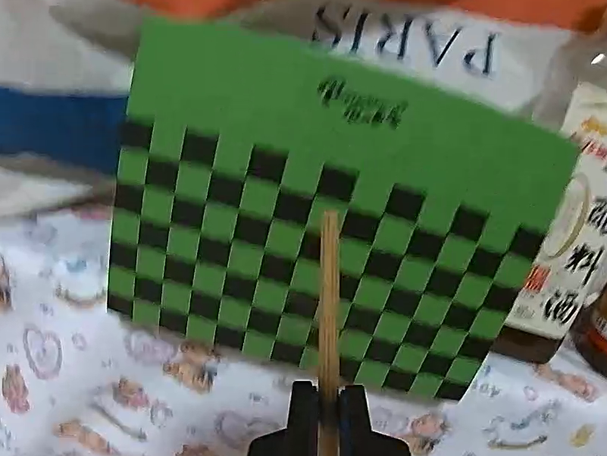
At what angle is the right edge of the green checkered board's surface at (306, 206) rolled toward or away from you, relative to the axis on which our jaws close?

4° toward

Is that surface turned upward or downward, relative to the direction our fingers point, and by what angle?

12° down

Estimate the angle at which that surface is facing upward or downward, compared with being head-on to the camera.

18° down

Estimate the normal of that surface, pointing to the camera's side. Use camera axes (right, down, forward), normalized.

(-0.09, 0.36, -0.93)

